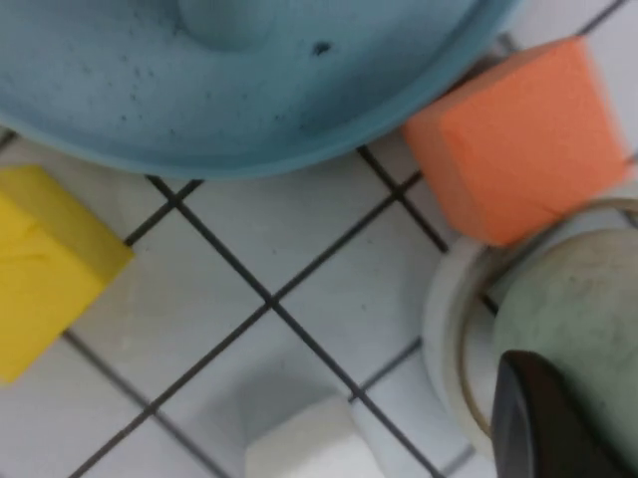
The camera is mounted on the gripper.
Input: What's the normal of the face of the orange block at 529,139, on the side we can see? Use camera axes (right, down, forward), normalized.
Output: x=0.07, y=0.22, z=-0.97
